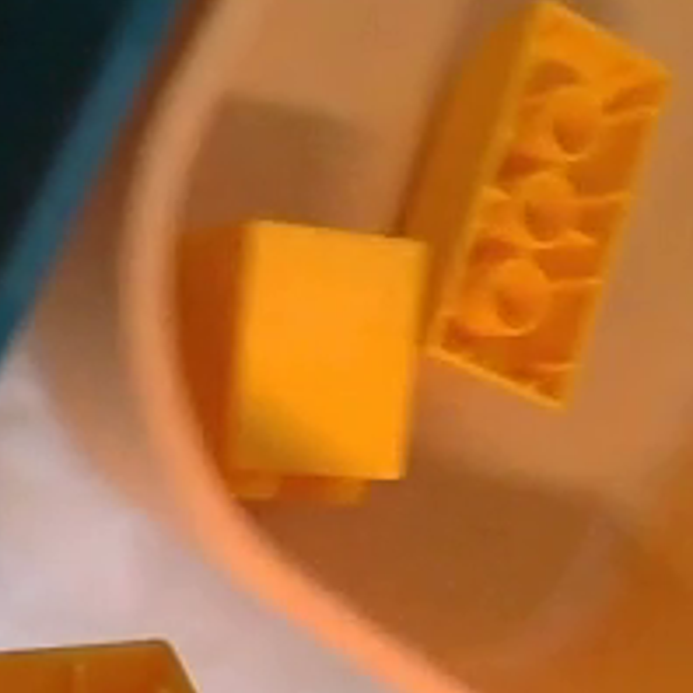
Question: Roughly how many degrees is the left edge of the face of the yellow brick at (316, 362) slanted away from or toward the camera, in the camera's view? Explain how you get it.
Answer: Normal (right, down, forward): (0.54, 0.00, -0.84)
Result: 31 deg toward

